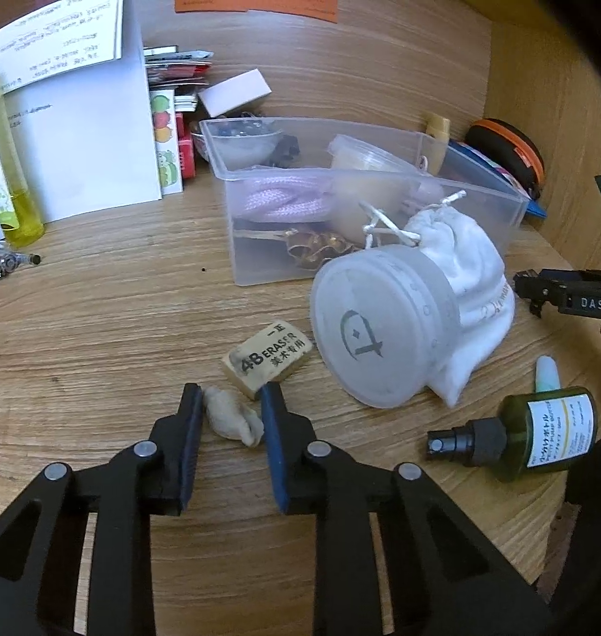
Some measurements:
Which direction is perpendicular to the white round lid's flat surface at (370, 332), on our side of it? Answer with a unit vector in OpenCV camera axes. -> x=-0.76, y=0.32, z=-0.56
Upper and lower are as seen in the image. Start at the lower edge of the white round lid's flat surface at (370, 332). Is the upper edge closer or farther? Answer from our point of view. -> Closer.
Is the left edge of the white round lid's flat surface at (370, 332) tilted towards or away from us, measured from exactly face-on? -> Away from us.
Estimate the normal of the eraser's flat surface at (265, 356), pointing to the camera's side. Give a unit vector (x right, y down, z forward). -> x=0.16, y=-0.63, z=-0.76
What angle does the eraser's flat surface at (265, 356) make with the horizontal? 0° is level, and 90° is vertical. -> 4 deg.
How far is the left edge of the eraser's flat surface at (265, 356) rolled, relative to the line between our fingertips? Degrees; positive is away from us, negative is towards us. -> 2
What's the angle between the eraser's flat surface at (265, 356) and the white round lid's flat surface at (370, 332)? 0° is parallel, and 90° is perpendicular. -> 84 deg.
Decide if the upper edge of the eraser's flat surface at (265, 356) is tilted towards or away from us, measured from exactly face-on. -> Away from us.
